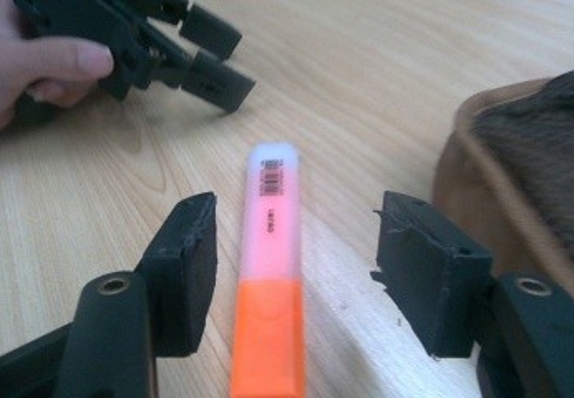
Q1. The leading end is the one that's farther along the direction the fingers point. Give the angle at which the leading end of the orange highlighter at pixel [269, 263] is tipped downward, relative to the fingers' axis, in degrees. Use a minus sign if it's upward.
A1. -32

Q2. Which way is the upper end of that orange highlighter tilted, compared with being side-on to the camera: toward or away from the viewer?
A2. Away from the viewer.

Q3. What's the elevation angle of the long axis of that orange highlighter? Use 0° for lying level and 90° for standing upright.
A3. 0°.

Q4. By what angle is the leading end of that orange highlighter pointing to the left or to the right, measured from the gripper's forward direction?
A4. 1° to the right.

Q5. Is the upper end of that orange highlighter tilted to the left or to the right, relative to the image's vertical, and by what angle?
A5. 1° to the right.

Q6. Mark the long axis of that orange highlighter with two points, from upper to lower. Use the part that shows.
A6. [270, 143] and [267, 397]

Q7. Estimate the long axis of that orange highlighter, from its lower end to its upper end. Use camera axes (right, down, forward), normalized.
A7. [-0.02, -0.77, 0.64]

